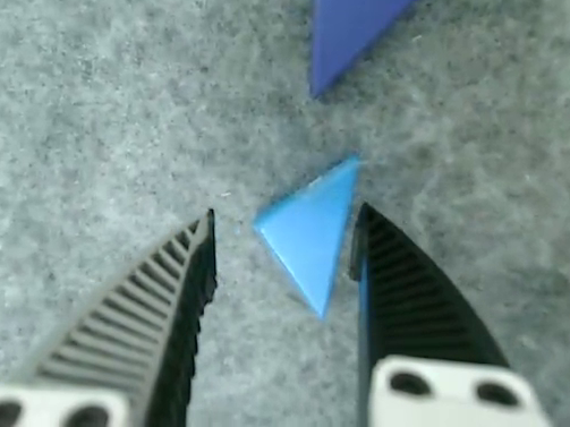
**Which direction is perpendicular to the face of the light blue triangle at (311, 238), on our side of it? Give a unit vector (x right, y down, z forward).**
[-0.02, 0.30, -0.95]

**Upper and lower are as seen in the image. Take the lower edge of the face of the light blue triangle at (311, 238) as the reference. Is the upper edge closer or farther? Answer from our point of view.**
Closer

